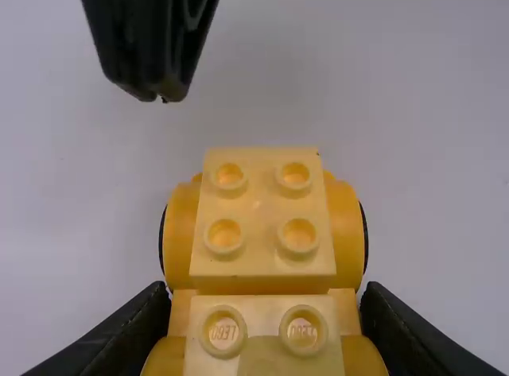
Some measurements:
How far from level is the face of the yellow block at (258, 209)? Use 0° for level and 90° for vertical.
4°.
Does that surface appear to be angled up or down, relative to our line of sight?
Up.
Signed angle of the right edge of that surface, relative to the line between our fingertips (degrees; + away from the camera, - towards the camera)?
-1
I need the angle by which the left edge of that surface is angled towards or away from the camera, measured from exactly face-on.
Away from the camera by 2°.
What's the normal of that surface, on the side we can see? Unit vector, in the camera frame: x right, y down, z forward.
[-0.04, -0.54, -0.84]
